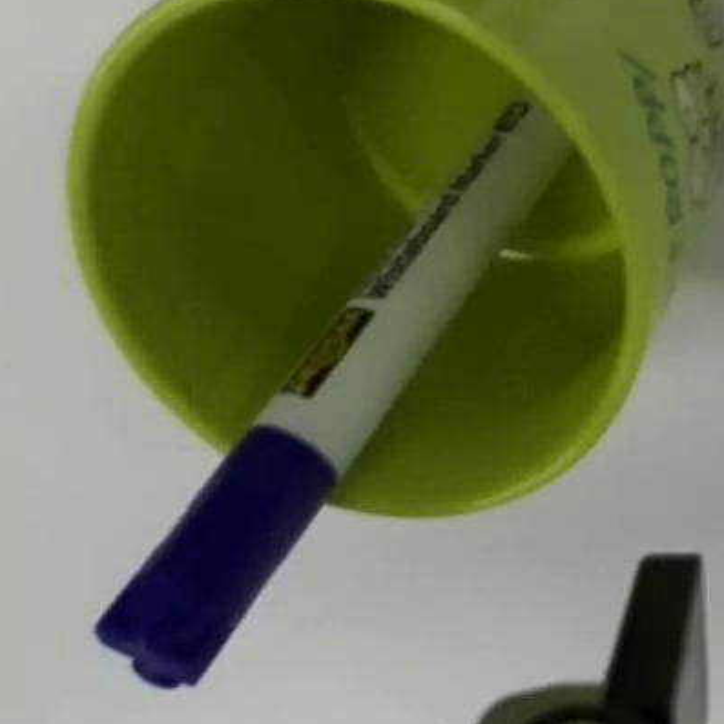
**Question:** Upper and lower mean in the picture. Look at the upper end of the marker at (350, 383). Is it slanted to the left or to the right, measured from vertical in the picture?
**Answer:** To the right.

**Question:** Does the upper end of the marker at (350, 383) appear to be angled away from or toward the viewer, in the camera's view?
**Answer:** Away from the viewer.

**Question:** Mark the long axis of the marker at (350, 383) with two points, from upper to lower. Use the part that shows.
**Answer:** (548, 114) and (135, 674)

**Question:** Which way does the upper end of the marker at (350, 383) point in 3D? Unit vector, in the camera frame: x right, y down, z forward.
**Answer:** x=0.50, y=-0.71, z=0.50

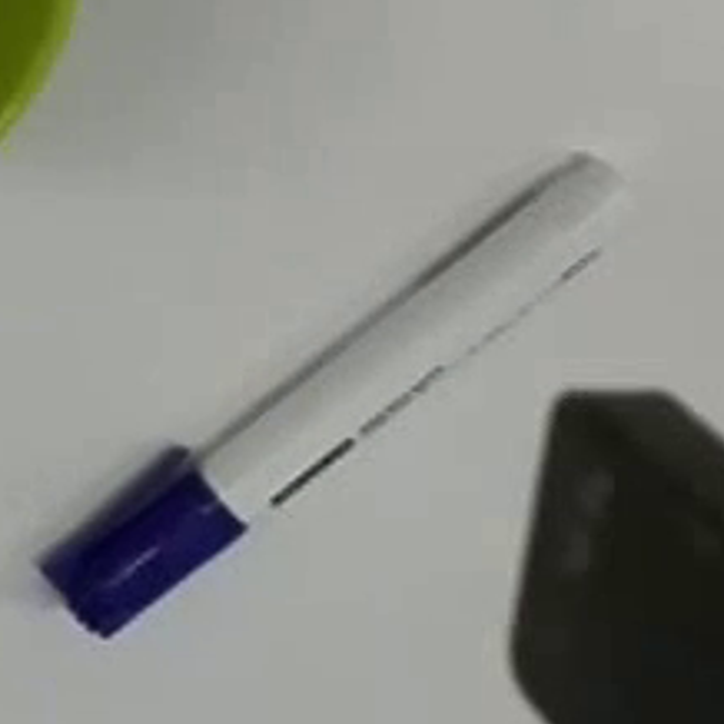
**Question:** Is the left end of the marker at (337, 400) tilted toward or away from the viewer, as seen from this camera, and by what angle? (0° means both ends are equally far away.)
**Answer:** Away from the viewer by 4 degrees.

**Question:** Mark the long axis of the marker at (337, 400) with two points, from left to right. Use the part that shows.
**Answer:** (66, 606) and (626, 181)

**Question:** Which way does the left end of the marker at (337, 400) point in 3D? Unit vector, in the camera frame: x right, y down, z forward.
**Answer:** x=-0.77, y=0.63, z=0.05

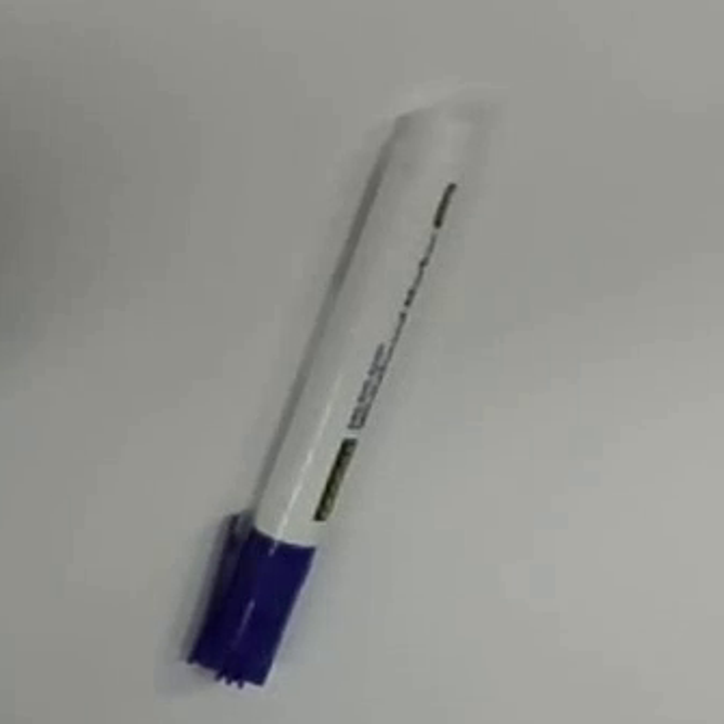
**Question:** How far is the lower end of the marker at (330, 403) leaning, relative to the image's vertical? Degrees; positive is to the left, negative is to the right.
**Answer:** 21

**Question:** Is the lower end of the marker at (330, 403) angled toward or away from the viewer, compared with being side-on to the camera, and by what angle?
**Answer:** Away from the viewer by 9 degrees.

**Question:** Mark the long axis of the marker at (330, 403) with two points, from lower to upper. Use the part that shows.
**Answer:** (222, 680) and (450, 98)

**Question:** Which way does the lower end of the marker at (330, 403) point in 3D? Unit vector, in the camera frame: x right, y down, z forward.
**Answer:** x=-0.33, y=0.94, z=0.13

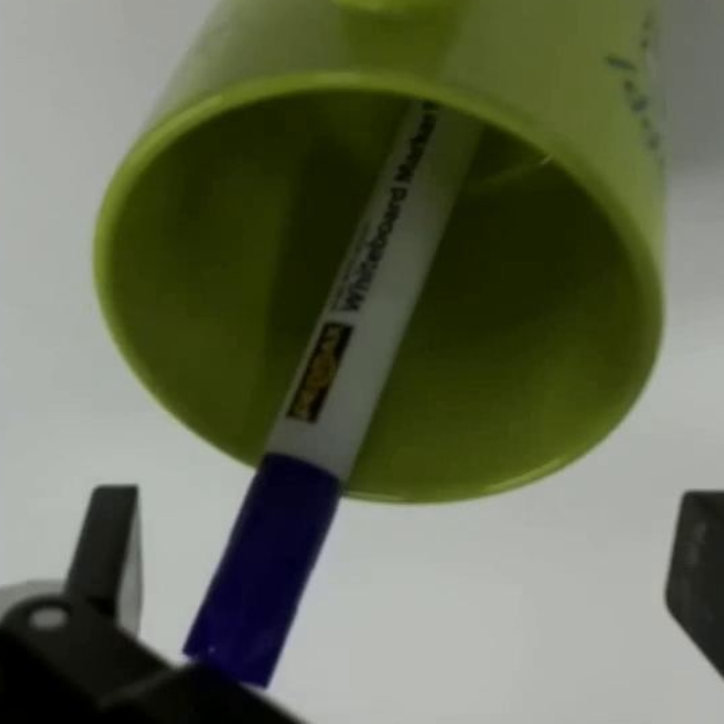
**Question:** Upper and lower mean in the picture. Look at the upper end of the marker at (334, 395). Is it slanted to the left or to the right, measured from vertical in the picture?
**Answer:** To the right.

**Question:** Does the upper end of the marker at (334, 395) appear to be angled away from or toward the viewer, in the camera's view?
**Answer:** Away from the viewer.

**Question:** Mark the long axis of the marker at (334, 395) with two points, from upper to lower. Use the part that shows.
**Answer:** (451, 109) and (220, 673)

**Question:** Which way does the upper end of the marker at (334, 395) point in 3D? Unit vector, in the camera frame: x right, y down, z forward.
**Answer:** x=0.34, y=-0.86, z=0.37

